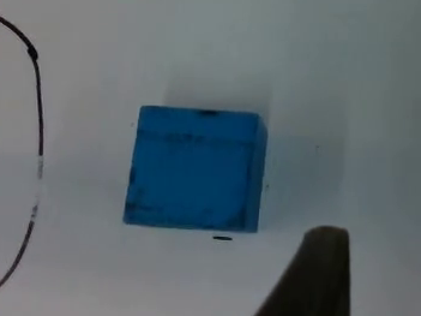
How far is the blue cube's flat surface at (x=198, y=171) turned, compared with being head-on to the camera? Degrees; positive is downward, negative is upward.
-7

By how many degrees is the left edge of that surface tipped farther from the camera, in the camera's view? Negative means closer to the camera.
11

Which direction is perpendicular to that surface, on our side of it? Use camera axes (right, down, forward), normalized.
(-0.18, -0.14, -0.97)

